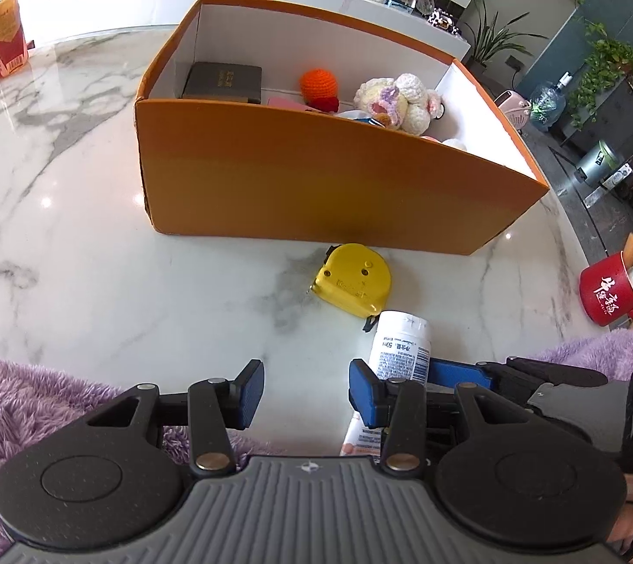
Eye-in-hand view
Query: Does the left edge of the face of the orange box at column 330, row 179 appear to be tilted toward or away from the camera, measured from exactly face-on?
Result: Toward.
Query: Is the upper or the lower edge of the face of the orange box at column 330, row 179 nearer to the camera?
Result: Upper.
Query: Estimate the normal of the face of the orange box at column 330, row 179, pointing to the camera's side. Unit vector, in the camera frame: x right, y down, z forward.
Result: x=0.11, y=0.90, z=-0.42
